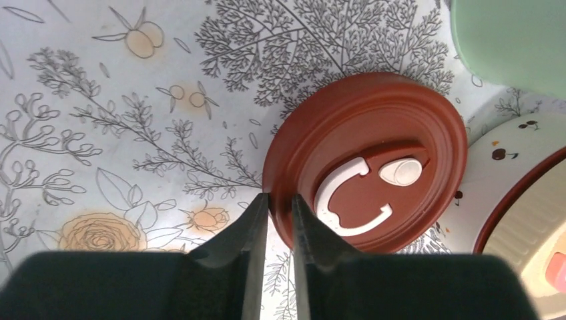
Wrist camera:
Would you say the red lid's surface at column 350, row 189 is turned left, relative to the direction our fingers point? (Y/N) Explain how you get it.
Normal (right, down, forward): (0.25, 0.46, -0.85)
Fingers: (0.00, -0.76, 0.65)
Result: N
